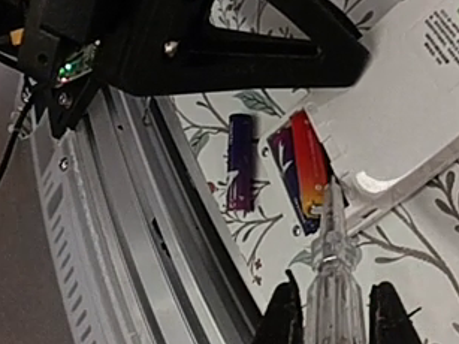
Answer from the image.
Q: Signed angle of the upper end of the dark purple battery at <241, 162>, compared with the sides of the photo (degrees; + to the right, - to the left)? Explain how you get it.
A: Ends: upper <242, 114>; lower <240, 211>
Result: 2
